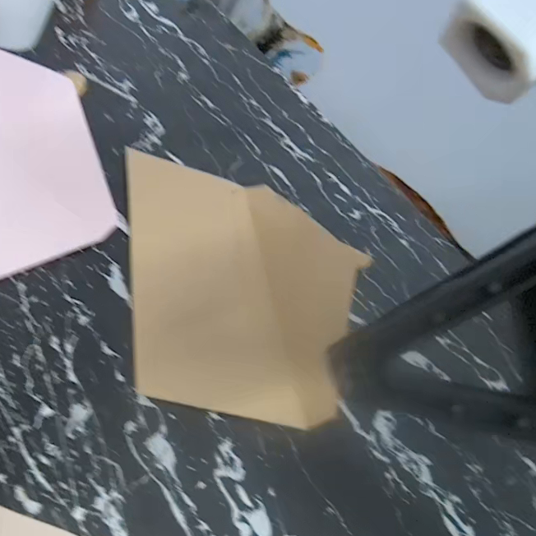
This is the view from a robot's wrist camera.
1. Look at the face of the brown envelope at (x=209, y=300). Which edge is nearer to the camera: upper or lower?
Lower.
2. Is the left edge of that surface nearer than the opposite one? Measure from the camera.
Yes.
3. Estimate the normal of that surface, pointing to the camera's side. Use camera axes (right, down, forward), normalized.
(0.53, -0.65, -0.55)
